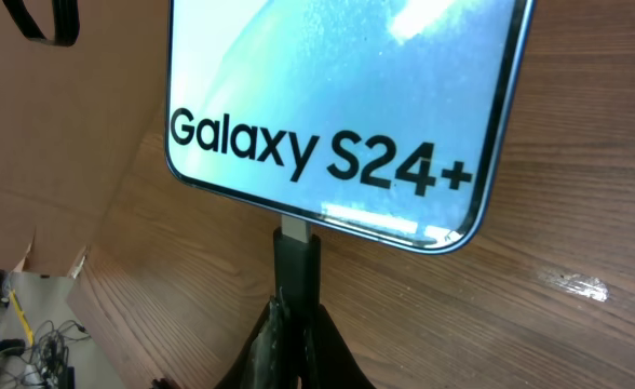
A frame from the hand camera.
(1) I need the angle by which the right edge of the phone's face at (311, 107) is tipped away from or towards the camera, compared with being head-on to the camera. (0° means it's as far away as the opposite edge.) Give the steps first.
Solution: Normal (right, down, forward): [-0.35, 0.13, -0.93]
Result: 21° towards
